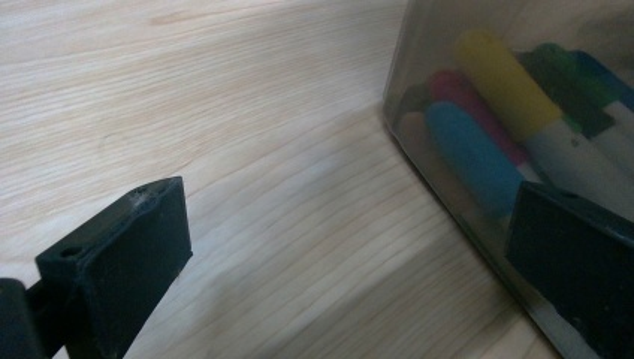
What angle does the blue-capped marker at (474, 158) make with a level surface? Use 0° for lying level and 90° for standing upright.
11 deg
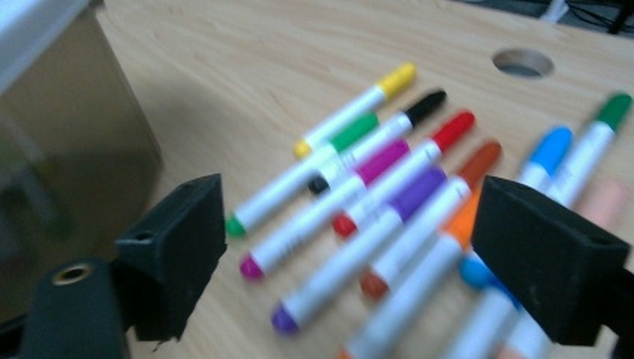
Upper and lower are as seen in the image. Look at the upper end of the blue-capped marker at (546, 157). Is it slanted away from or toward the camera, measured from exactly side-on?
away from the camera
